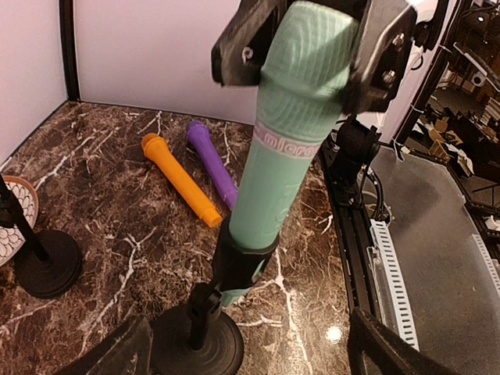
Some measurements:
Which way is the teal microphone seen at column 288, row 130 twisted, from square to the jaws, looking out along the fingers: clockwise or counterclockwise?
Clockwise.

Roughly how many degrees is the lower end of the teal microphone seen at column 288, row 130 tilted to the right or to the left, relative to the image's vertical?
To the left by 16°.

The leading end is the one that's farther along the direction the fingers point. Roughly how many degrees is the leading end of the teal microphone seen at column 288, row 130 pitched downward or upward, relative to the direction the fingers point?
Downward by 72°.

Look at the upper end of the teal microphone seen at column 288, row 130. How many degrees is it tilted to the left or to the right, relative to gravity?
To the left by 2°.

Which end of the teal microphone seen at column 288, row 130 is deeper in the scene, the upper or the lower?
The lower end.

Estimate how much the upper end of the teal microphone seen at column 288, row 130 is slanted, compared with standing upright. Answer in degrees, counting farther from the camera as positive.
2

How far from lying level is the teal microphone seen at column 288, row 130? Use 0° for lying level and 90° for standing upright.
87°.

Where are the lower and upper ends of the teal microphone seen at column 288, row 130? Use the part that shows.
column 249, row 253 and column 322, row 5

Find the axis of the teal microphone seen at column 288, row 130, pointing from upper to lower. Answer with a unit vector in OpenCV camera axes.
[-0.18, 0.74, 0.65]

